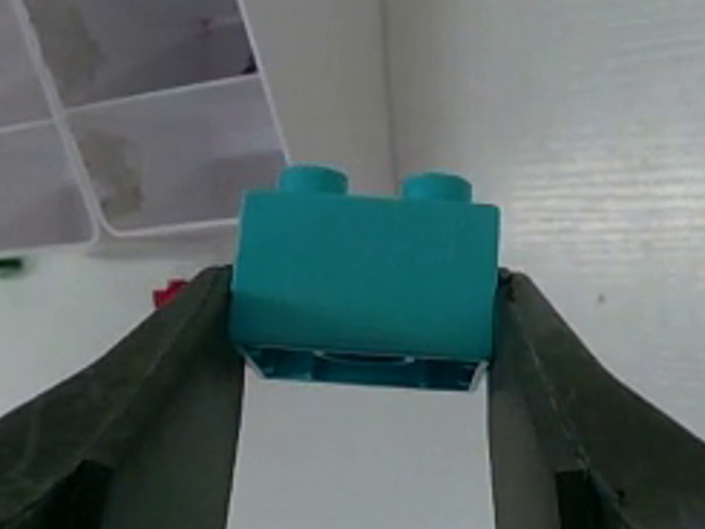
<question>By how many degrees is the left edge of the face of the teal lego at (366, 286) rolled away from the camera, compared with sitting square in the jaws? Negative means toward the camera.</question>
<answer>0</answer>
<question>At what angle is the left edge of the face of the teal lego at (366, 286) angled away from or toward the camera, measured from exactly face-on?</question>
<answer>away from the camera by 3 degrees</answer>
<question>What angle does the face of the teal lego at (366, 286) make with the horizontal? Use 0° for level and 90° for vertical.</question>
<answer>30 degrees</answer>
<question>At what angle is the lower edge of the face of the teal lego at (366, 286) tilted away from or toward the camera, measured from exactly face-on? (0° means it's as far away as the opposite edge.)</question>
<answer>toward the camera by 6 degrees</answer>
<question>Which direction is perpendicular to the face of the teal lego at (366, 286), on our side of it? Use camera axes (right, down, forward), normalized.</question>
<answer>x=-0.06, y=-0.12, z=-0.99</answer>
